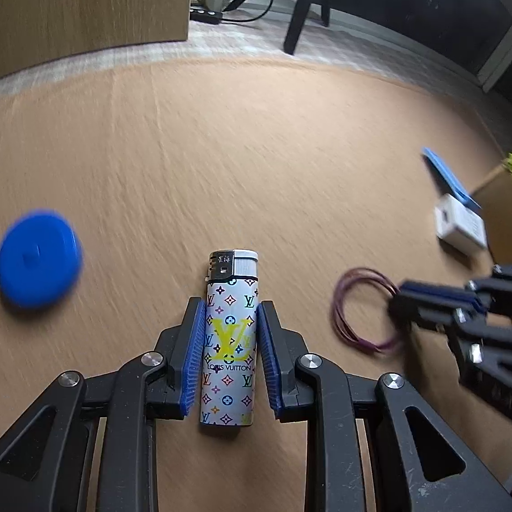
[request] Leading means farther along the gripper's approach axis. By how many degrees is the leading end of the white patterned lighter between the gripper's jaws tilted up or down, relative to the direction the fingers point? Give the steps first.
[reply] Ends: upper (236,249); lower (224,425)
Axis, lower to upper (right, down, forward): (0.03, -0.95, 0.32)
Fingers: (-0.10, -0.34, 0.93)
Result: 51° up
